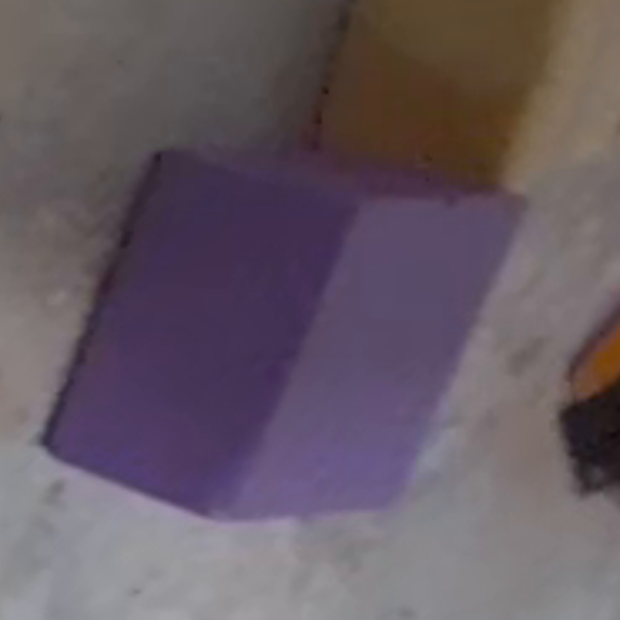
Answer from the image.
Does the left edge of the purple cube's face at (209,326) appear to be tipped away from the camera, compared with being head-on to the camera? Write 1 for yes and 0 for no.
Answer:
1
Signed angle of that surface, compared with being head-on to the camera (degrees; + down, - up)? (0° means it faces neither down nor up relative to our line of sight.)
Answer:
3
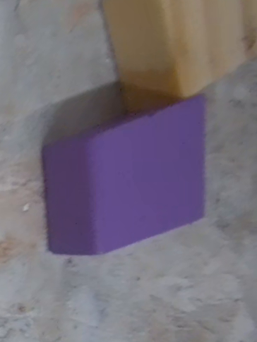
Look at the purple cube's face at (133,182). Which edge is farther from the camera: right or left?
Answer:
The right edge.
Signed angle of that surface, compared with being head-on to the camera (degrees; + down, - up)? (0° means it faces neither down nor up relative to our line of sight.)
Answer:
1
